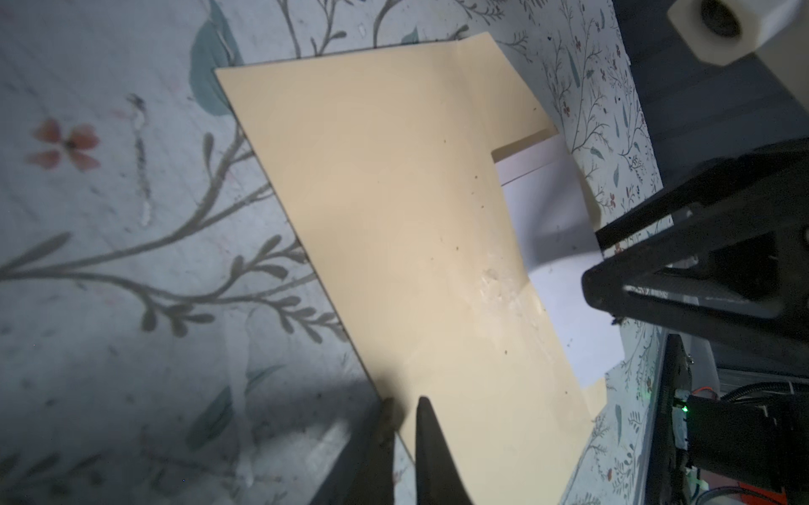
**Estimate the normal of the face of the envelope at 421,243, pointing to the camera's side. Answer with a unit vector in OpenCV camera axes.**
[0.57, -0.11, -0.81]

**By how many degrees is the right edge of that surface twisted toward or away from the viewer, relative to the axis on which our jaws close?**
34 deg away.

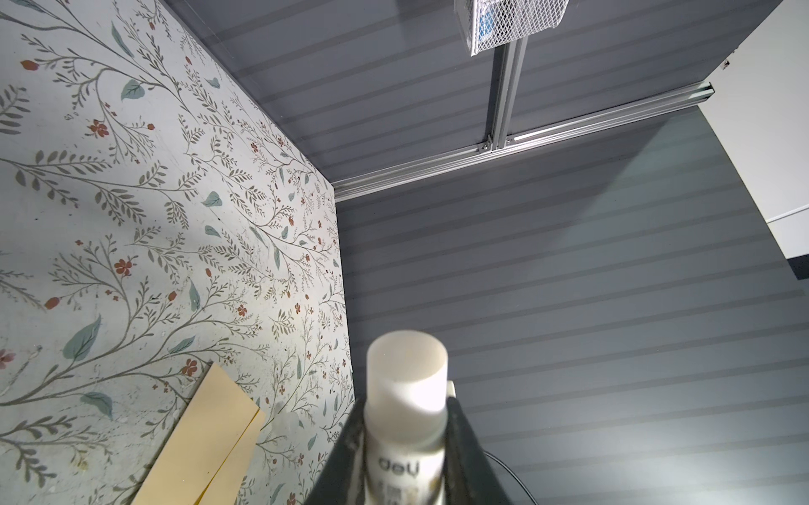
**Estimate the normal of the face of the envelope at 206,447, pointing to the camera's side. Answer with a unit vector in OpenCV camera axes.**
[0.97, -0.20, -0.13]

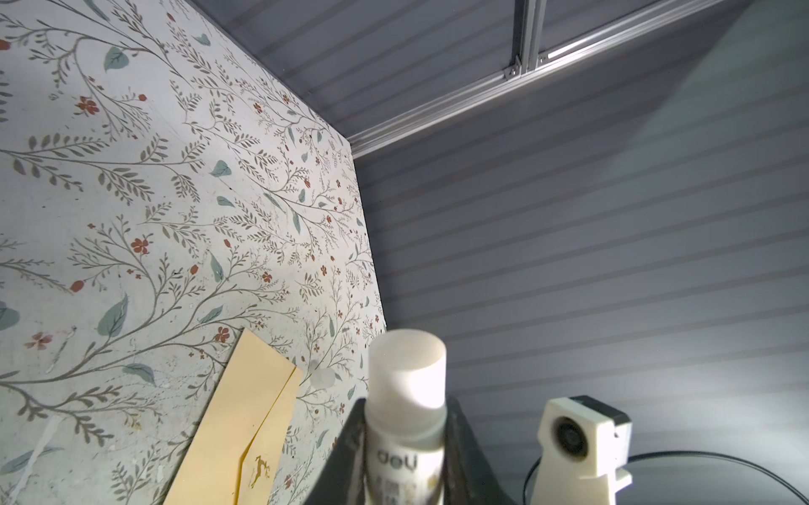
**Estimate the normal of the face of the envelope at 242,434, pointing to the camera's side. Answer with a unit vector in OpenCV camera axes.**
[0.93, -0.24, -0.29]

